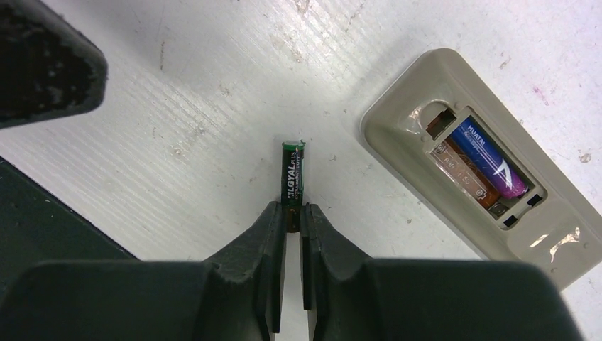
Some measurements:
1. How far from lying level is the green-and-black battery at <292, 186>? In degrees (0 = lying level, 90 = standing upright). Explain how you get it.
Ends: upper <291, 140>; lower <292, 232>
Axis, lower to upper (right, down, forward): x=-0.01, y=-0.98, z=-0.21
Up: x=0.03, y=0.29, z=-0.96
Result: 5 degrees.
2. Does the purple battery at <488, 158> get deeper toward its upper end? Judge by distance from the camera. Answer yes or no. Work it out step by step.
Ends: upper <459, 124>; lower <519, 195>
Axis, lower to upper (right, down, forward): x=-0.71, y=-0.67, z=-0.21
Result: No.
